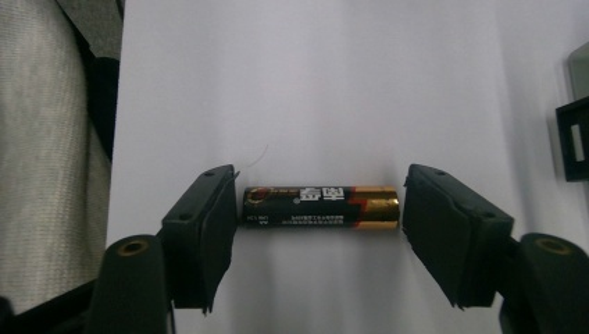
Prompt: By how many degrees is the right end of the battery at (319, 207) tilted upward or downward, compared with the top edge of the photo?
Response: Down by 1°

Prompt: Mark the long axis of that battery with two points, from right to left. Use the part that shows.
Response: (399, 208) and (242, 207)

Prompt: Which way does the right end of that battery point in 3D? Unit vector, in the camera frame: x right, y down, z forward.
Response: (1.00, 0.01, 0.00)

